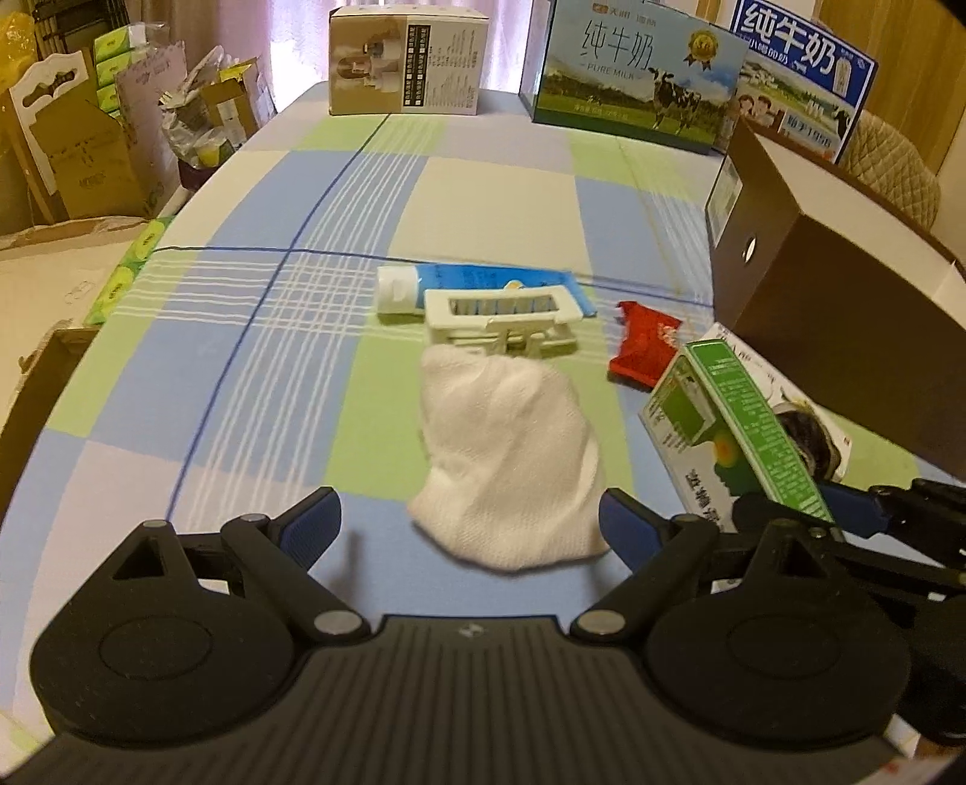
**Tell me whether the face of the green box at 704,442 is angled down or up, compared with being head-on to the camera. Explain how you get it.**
Normal (right, down, forward): [-0.96, 0.11, -0.27]
Result: down

